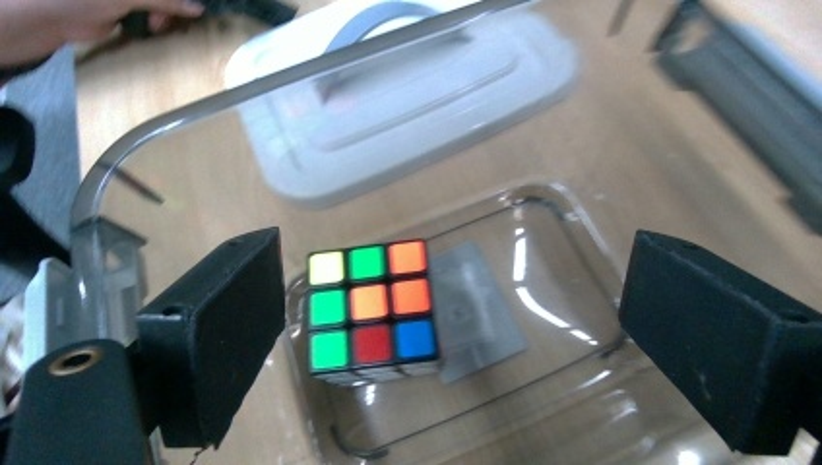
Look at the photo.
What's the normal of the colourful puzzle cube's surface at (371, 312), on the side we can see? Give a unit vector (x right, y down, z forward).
[-0.12, -0.42, -0.90]
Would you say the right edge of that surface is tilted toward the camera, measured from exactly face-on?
Yes
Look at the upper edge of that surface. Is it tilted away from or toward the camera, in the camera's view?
Away
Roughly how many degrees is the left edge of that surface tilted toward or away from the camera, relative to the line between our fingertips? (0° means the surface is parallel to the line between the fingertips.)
Away by 8 deg
